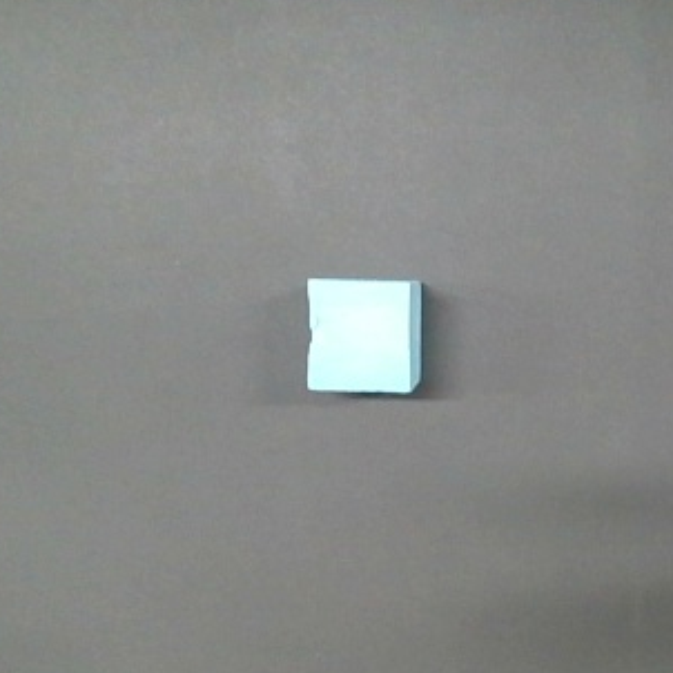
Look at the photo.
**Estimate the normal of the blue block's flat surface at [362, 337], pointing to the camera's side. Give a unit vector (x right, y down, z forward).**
(-0.19, 0.09, -0.98)

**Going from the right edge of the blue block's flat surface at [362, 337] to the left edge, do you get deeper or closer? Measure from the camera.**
deeper

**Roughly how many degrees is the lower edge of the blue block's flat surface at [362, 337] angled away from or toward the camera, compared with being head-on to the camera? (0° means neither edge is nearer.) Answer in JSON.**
{"direction": "away", "degrees": 5}

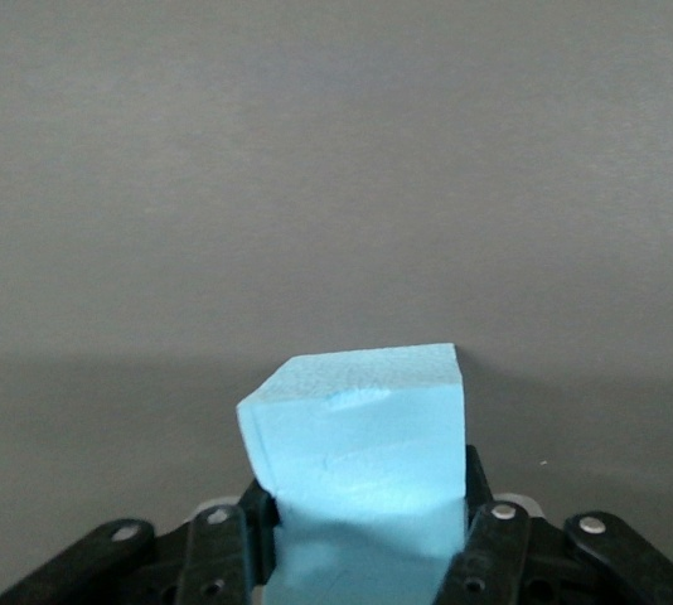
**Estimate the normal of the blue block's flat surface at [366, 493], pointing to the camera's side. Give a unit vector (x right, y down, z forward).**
(-0.09, 0.13, -0.99)

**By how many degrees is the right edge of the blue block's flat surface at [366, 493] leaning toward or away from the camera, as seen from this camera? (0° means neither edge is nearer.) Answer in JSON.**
{"direction": "toward", "degrees": 2}

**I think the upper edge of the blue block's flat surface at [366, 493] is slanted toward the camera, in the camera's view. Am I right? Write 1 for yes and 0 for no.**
1

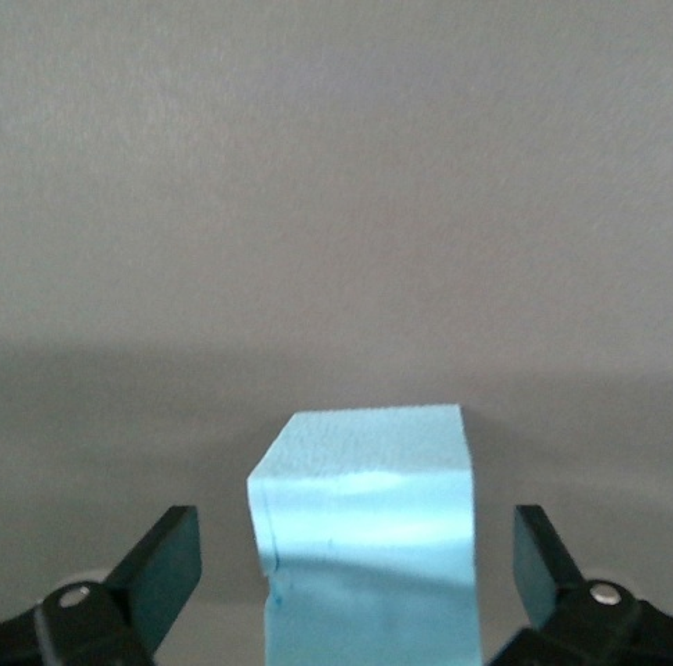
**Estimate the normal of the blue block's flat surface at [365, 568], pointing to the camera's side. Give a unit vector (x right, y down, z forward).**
(-0.16, 0.07, -0.98)

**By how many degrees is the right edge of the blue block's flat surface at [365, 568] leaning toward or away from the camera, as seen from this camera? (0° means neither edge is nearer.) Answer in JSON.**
{"direction": "toward", "degrees": 7}

